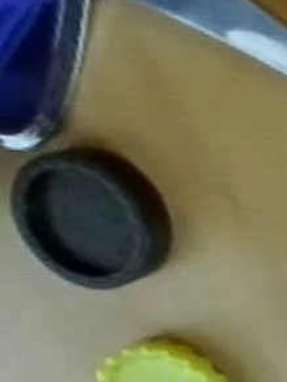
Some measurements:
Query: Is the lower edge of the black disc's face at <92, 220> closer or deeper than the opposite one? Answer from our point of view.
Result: Deeper.
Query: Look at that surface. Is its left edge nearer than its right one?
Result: No.
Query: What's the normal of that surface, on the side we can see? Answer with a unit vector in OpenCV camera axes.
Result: (-0.66, 0.30, -0.69)
